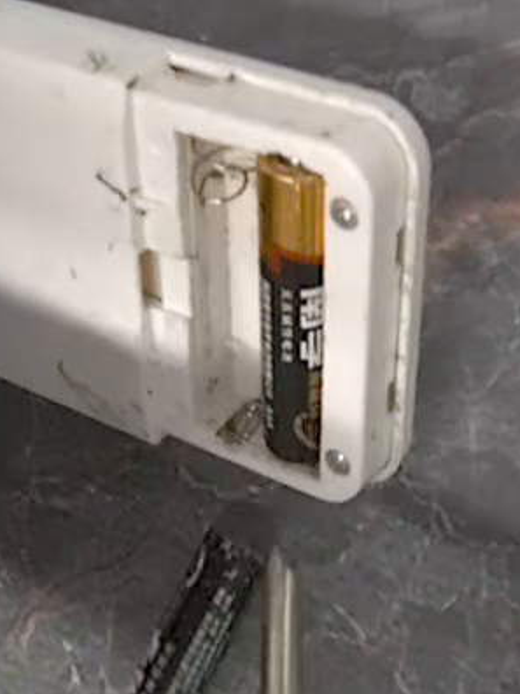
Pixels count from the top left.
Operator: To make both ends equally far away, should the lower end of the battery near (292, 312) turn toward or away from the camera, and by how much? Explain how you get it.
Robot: Ends: lower (292, 465); upper (291, 156)
Axis, upper to lower (right, down, forward): (0.02, 0.78, 0.62)
Result: Turn it 37 deg toward the camera
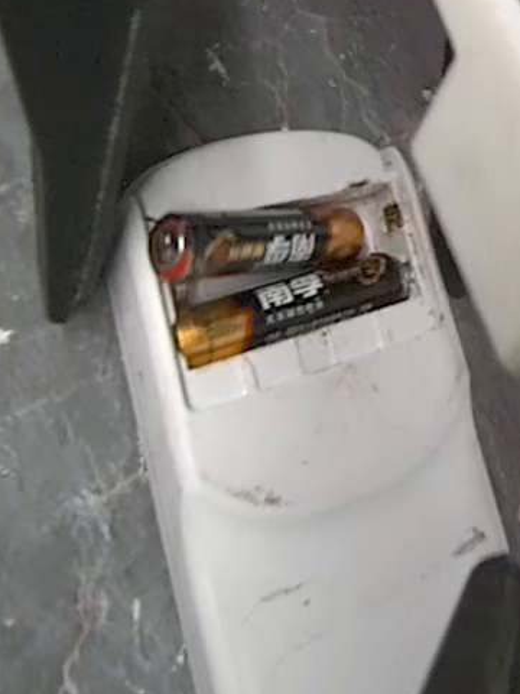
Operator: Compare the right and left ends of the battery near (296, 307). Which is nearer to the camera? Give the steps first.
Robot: Ends: right (407, 273); left (176, 344)
Axis, left to right (right, down, forward): (0.89, -0.25, 0.38)
Result: Left
